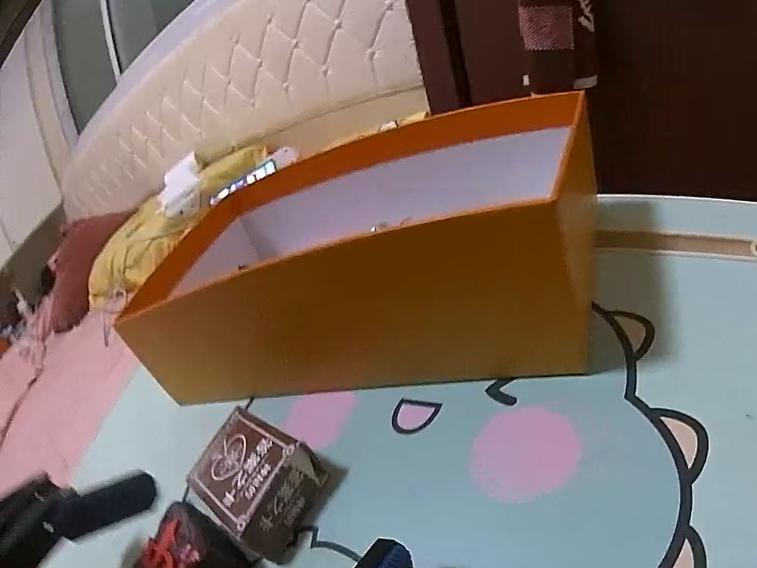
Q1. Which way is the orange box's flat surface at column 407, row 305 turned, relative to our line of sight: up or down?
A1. Down.

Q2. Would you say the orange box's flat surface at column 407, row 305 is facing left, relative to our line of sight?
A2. Yes.

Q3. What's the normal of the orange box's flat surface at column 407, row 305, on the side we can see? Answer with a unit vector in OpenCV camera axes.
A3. x=-0.32, y=0.64, z=-0.70

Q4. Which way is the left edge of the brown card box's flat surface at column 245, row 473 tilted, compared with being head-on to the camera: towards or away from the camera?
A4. Away from the camera.

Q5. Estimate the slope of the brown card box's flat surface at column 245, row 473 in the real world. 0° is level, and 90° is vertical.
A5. 2 degrees.

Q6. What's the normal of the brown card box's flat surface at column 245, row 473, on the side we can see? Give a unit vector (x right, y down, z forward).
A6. x=-0.43, y=-0.78, z=-0.46

